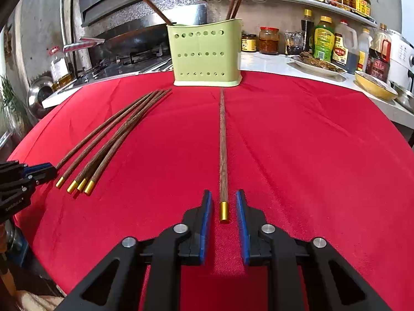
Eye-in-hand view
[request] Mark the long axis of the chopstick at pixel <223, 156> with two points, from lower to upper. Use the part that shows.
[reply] <224, 223> and <221, 88>
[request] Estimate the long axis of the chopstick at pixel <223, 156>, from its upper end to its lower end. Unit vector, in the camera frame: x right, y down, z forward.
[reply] (-0.06, 0.69, -0.72)
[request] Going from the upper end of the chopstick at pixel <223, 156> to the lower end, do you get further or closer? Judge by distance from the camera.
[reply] closer
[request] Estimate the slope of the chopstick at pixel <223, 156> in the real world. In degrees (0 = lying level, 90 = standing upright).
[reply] 1 degree
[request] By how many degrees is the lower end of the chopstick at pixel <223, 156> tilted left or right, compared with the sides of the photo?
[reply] 1 degree right
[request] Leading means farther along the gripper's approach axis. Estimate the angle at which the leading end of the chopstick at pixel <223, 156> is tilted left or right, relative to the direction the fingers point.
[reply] 1 degree left
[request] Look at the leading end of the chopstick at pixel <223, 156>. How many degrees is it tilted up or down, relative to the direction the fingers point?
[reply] 28 degrees up
